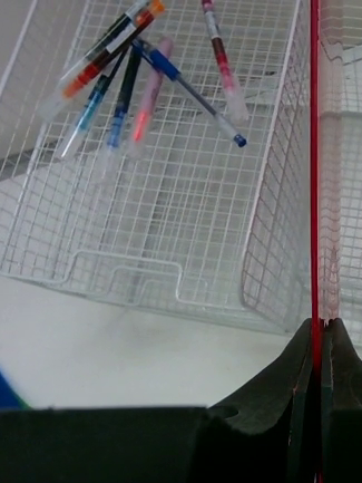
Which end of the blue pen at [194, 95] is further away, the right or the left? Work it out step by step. Ends: right [245, 144]; left [136, 38]
Axis, left to right (right, down, forward): x=0.63, y=0.68, z=-0.37
Result: left
